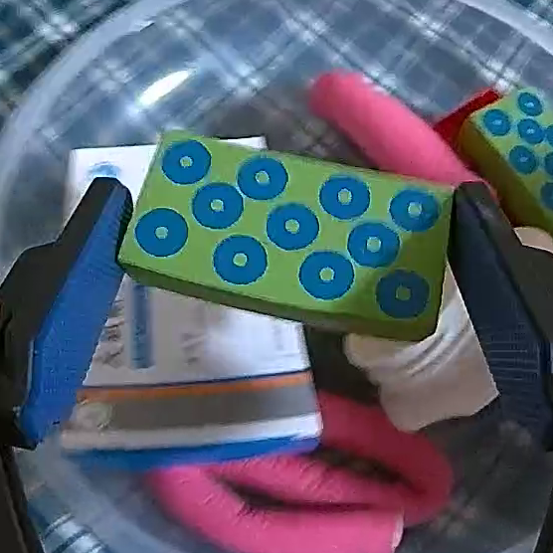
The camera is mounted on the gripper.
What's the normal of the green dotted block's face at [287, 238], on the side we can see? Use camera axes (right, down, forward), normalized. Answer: x=0.00, y=-0.30, z=-0.95
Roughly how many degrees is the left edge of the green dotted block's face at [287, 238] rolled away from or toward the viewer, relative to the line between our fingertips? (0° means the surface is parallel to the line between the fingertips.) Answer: 0 deg
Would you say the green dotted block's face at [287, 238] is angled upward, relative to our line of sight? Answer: yes
